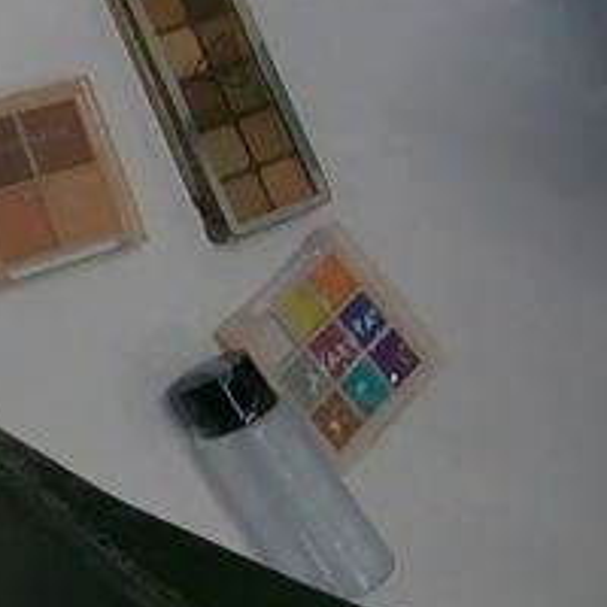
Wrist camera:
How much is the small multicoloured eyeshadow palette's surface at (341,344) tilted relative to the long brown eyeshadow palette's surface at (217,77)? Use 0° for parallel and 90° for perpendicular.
3°.

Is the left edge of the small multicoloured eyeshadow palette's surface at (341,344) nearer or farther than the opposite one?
Nearer.

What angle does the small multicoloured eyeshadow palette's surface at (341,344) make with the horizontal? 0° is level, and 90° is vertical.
1°.

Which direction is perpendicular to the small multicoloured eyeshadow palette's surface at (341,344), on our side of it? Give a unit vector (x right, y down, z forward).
[0.66, -0.18, -0.73]

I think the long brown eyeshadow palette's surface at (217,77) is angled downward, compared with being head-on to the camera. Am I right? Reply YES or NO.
NO

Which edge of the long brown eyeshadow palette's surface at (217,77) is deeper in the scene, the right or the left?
Right.

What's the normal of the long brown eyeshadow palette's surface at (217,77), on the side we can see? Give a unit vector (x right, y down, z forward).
[0.63, -0.15, -0.76]

